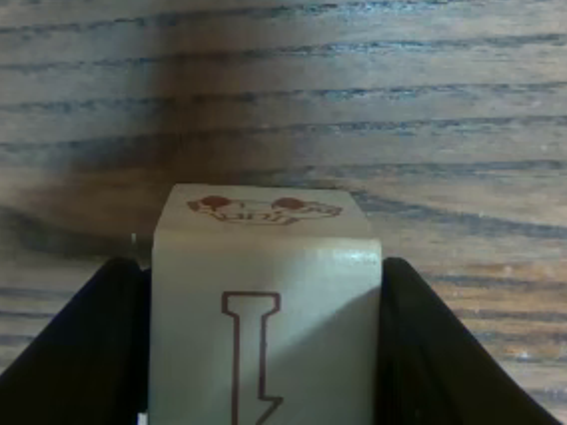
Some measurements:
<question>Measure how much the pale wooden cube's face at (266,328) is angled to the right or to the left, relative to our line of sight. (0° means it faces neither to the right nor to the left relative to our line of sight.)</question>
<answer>Right by 4°</answer>
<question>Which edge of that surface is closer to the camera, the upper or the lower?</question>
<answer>Upper</answer>
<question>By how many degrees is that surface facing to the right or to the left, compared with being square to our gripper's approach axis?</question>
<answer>Right by 2°</answer>
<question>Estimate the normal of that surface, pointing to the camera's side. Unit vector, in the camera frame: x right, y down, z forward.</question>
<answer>[0.09, 0.22, -0.97]</answer>
